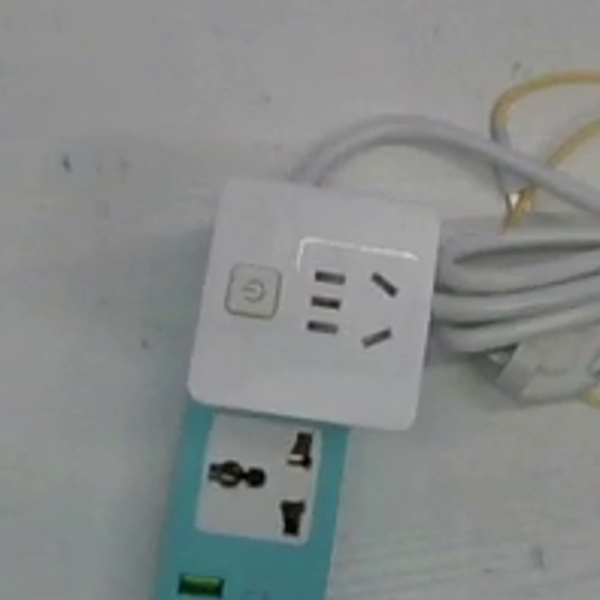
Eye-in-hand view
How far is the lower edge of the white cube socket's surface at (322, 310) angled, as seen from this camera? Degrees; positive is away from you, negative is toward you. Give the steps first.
Normal (right, down, forward): x=0.07, y=-0.05, z=-1.00
Result: -2
